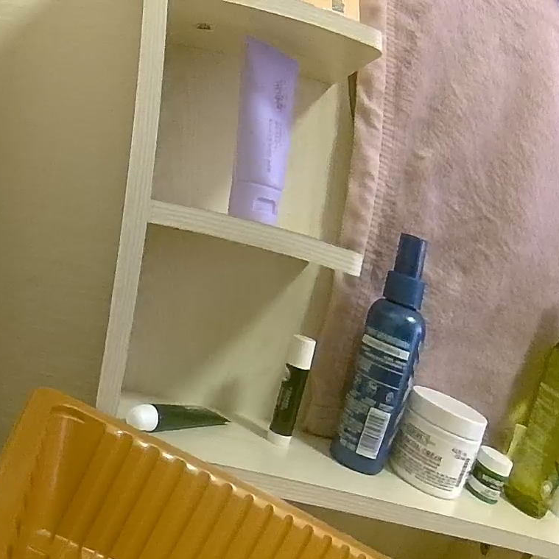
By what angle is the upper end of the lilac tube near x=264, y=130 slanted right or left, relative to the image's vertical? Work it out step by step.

Ends: upper x=270, y=41; lower x=252, y=220
Result: 6° right

